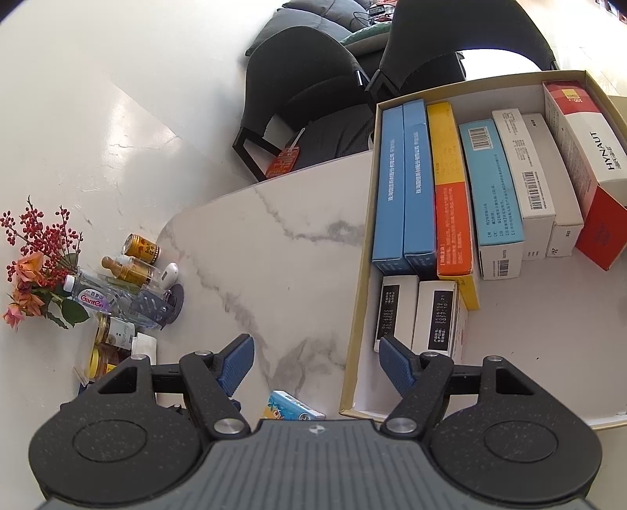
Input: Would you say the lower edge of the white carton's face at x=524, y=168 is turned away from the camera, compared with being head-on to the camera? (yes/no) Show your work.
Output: Normal (right, down, forward): (-0.55, -0.40, -0.74)
Result: No
